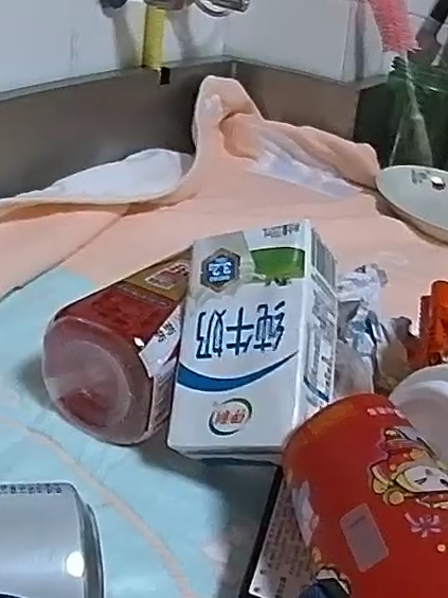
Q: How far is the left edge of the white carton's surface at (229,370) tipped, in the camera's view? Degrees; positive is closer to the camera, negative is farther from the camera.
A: -31
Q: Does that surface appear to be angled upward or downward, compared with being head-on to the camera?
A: Up
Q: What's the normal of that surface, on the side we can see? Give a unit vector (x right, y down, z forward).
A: [-0.49, -0.42, -0.76]
